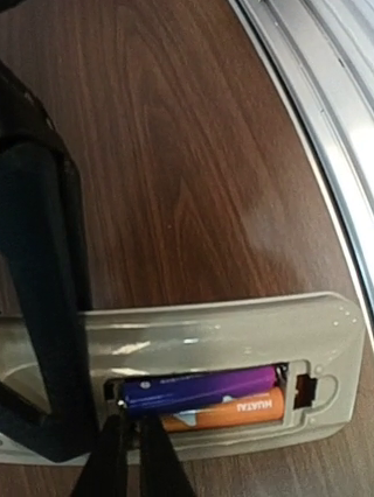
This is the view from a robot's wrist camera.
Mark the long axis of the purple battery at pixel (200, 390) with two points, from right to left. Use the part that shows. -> (277, 377) and (123, 400)
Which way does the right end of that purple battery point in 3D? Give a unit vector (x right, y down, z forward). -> (0.98, -0.10, 0.18)
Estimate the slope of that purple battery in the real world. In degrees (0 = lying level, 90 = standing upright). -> 26°
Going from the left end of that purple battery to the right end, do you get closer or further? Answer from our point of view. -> further
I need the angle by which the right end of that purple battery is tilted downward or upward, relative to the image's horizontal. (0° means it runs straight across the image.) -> 9° upward
